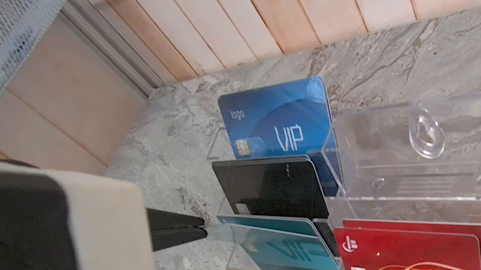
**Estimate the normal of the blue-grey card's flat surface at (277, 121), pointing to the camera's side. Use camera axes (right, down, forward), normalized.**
(-0.75, 0.22, -0.62)

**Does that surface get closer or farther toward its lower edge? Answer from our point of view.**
Farther.

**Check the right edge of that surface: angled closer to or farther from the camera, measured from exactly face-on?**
Closer to the camera.

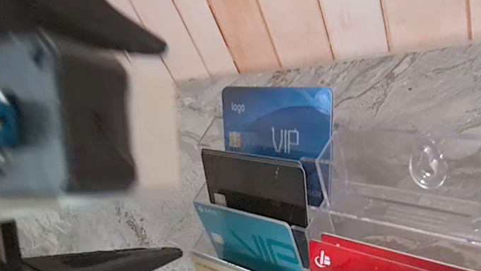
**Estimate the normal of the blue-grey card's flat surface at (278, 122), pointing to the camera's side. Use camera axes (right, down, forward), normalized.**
(-0.74, 0.02, -0.67)

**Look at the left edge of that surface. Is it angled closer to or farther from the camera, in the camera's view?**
Farther from the camera.

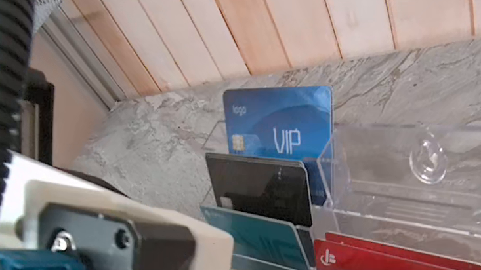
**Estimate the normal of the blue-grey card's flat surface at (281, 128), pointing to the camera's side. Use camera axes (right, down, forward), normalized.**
(-0.64, -0.18, -0.75)

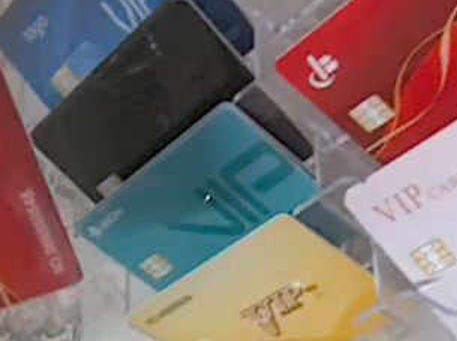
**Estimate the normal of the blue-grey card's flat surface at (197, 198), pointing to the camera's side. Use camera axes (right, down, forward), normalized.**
(-0.31, 0.68, -0.67)

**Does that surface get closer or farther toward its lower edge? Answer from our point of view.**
Farther.

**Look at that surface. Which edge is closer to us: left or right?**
The right edge.

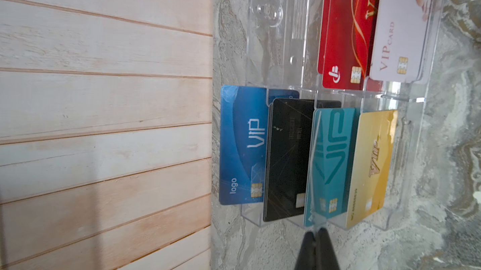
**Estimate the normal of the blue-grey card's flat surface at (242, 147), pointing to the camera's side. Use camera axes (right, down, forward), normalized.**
(-0.04, 0.29, -0.96)

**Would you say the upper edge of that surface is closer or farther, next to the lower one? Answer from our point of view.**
Closer.

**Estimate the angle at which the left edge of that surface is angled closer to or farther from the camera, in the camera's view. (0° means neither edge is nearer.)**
Farther from the camera by 2°.

